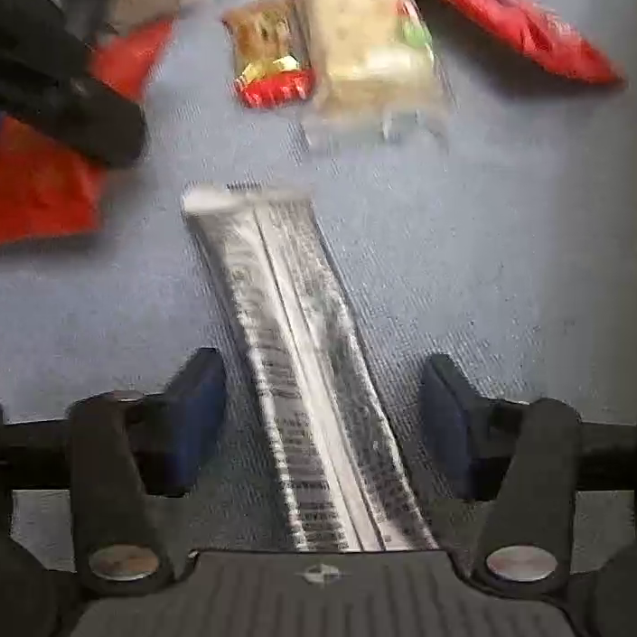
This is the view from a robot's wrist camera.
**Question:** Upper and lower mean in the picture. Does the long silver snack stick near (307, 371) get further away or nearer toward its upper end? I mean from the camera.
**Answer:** further away

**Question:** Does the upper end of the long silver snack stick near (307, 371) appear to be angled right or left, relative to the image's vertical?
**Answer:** left

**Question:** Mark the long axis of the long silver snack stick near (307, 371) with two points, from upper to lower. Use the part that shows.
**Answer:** (243, 168) and (375, 570)

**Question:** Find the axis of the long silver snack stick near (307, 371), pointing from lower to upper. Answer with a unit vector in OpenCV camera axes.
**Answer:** (-0.26, -0.70, 0.66)

